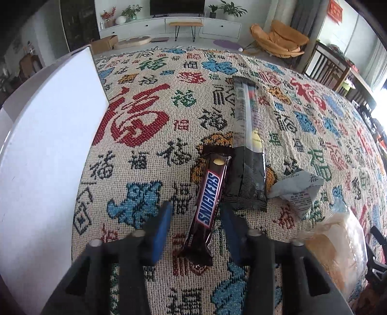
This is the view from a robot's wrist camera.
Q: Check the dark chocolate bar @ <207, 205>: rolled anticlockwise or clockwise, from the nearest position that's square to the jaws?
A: Clockwise
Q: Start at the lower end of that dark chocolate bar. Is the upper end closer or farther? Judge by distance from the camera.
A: Farther
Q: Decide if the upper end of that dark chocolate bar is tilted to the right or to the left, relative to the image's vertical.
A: To the right
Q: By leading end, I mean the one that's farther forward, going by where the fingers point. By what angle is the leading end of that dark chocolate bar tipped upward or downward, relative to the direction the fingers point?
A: Upward by 50°
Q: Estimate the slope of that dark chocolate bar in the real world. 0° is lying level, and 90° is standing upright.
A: 3°
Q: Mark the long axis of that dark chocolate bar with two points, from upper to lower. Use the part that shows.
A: <221, 146> and <190, 263>
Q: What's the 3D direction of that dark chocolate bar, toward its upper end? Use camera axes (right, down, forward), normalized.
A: [0.28, -0.85, 0.45]
